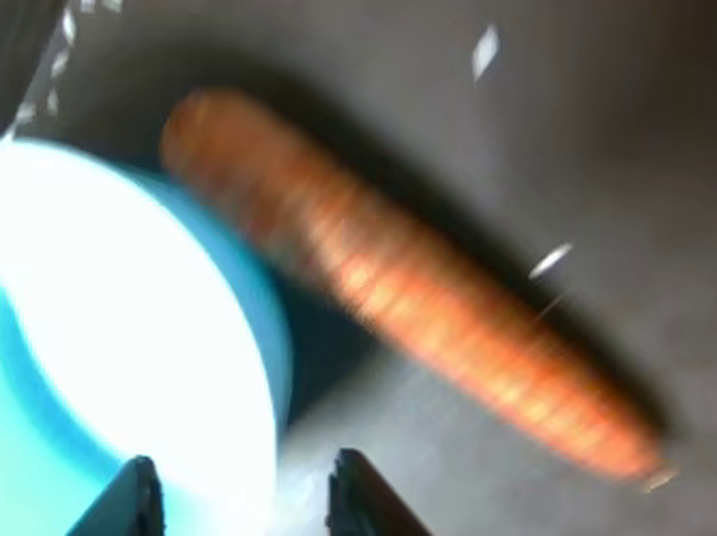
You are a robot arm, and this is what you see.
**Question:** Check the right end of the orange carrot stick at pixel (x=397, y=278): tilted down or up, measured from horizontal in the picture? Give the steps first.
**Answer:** Ends: right (x=655, y=475); left (x=175, y=110)
Result: down

